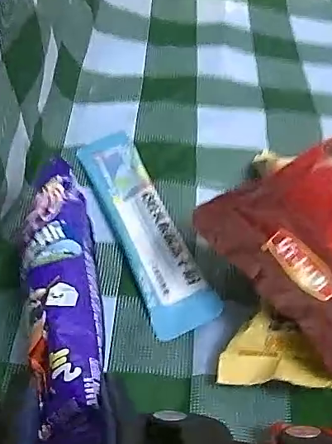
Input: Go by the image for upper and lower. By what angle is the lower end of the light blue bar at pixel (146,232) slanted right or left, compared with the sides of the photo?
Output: 28° right
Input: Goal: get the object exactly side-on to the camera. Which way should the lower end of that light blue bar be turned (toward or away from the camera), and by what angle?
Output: turn it 43° away from the camera
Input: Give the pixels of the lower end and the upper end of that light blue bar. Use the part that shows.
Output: (197,329) and (94,136)
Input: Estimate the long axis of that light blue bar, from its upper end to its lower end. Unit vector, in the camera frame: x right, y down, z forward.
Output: [0.37, 0.65, -0.66]
